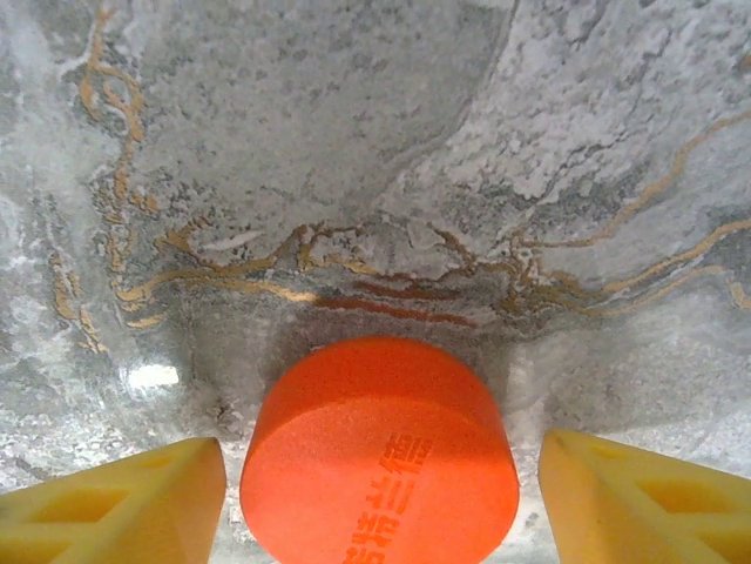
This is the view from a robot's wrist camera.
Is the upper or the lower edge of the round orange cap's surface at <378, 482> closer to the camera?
The upper edge
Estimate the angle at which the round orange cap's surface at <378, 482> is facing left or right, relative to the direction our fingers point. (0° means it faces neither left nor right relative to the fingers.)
0°
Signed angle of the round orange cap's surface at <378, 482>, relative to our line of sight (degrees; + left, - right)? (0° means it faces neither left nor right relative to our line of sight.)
-1
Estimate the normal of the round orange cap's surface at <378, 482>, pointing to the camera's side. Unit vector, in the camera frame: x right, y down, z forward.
(0.00, 0.39, -0.92)
